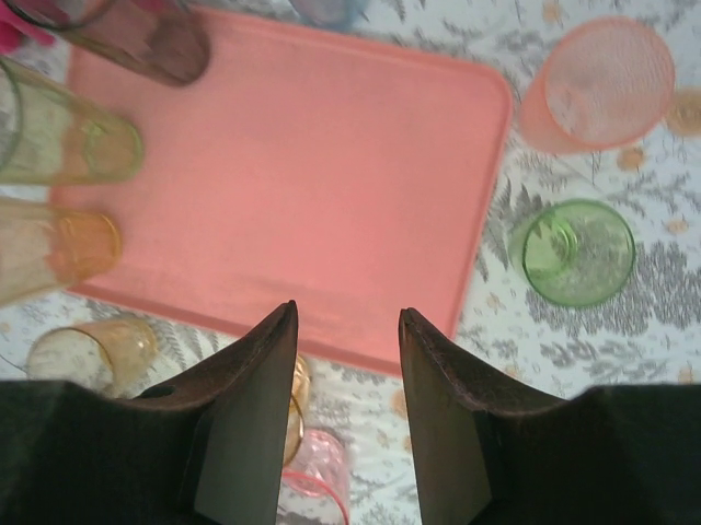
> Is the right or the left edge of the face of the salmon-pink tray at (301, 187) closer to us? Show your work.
Normal (right, down, forward): x=-0.10, y=0.09, z=-0.99
Result: The right edge
